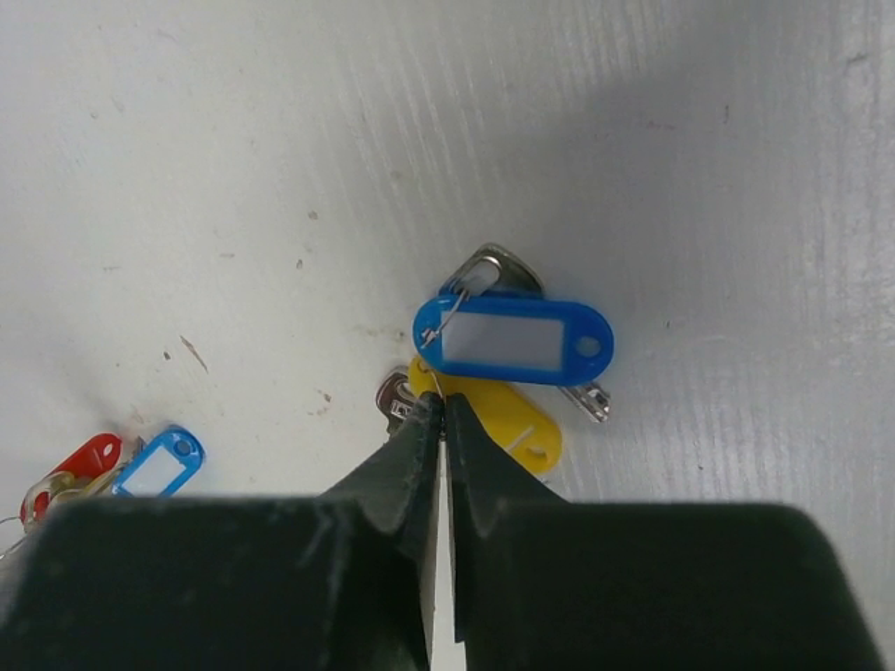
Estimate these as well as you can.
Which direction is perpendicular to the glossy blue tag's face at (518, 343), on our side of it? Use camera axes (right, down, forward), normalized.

[-0.30, 0.45, -0.84]

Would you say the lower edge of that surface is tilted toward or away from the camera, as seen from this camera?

away

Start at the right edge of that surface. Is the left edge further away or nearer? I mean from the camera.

further away

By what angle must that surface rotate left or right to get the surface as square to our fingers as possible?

turn it 18° right

